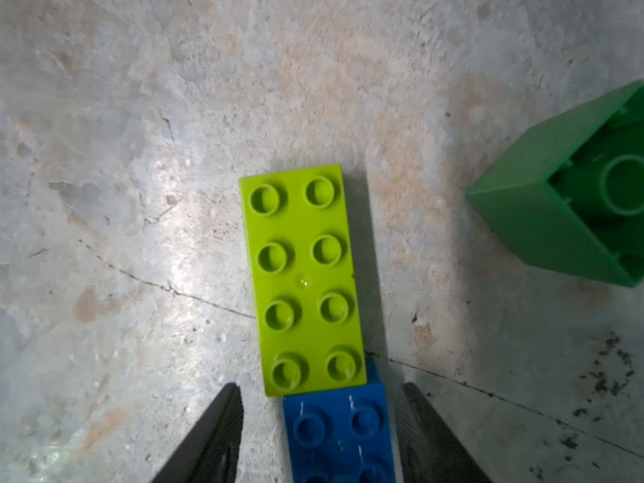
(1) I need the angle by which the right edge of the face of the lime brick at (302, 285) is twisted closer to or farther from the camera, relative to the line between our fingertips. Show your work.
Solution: Normal (right, down, forward): [0.03, 0.05, -1.00]
Line between the fingertips: [1.00, 0.01, 0.03]
Result: 0 deg
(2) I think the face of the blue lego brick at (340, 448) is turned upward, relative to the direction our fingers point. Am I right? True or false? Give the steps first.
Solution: Normal (right, down, forward): [0.06, 0.07, -1.00]
Fingers: [-0.02, -0.49, 0.87]
Result: true
